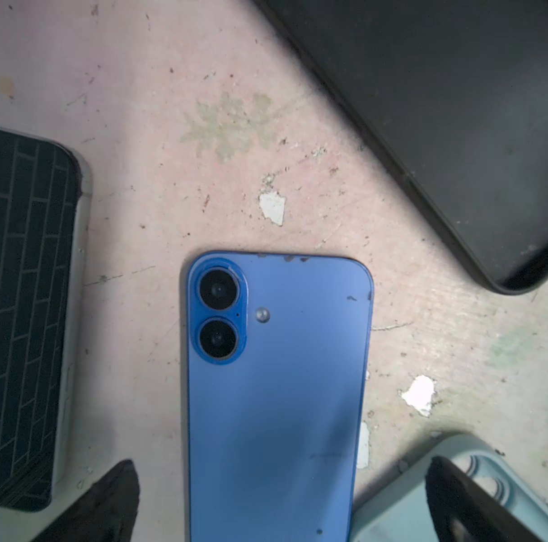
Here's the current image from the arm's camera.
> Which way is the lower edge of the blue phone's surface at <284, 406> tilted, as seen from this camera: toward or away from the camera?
away
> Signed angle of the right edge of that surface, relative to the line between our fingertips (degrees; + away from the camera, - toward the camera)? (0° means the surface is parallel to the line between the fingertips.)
-2
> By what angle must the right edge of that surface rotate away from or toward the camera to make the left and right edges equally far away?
0 degrees
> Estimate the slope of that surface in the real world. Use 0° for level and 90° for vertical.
2 degrees
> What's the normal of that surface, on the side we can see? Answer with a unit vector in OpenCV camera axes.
(-0.04, 0.12, -0.99)
